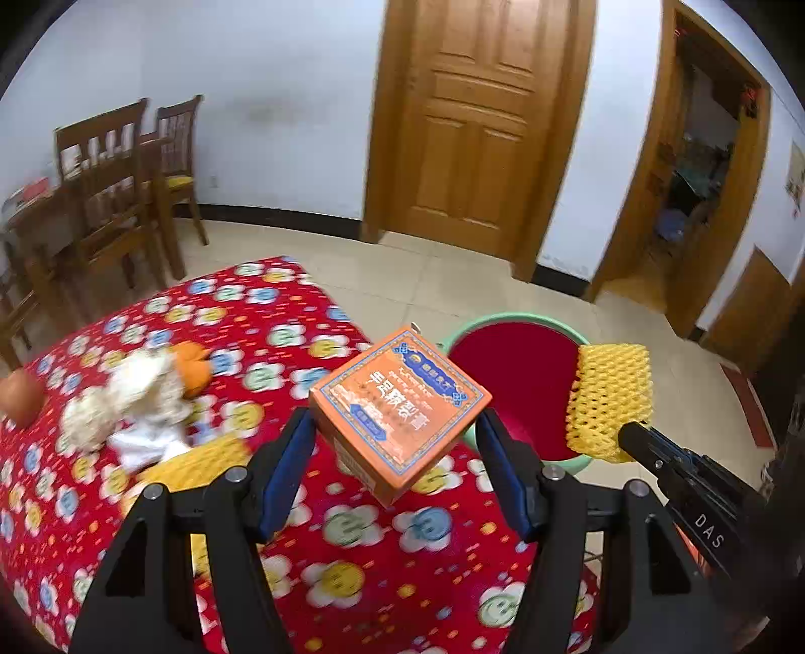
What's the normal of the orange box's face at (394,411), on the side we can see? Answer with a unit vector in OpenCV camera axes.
x=0.11, y=-0.65, z=-0.76

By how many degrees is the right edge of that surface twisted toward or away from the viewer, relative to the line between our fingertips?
5° away from the viewer

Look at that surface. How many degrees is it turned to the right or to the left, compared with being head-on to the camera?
5° to the right

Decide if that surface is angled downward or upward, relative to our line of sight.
upward

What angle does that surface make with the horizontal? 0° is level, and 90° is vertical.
9°

